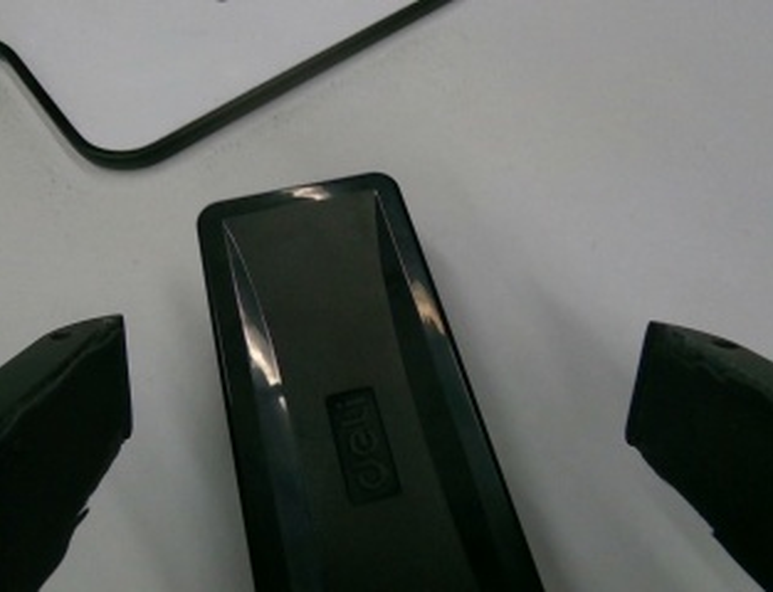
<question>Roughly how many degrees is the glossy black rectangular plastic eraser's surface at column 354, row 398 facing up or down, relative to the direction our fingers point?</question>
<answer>up by 42 degrees</answer>
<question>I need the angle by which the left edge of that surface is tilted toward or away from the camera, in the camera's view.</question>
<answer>toward the camera by 3 degrees</answer>
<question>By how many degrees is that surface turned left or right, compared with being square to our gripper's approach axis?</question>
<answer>left by 1 degree</answer>
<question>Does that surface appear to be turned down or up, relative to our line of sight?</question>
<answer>up</answer>
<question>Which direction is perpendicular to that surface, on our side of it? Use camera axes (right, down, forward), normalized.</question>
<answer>(0.11, -0.41, -0.91)</answer>
